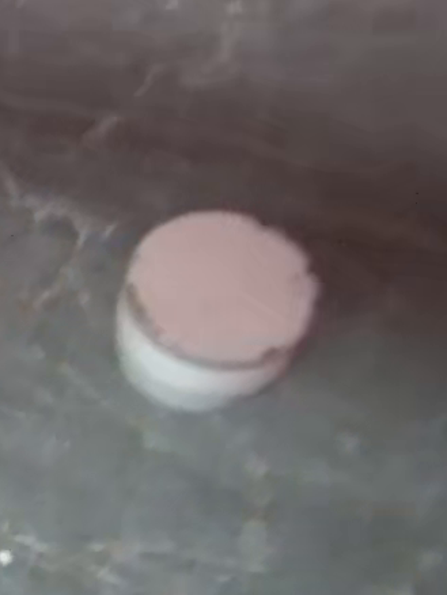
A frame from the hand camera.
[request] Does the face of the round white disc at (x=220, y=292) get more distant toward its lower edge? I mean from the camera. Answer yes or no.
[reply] No
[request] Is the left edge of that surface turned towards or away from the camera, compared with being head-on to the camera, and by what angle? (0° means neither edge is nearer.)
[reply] Towards by 4°
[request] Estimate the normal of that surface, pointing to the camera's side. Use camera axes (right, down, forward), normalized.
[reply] (0.07, -0.21, -0.98)
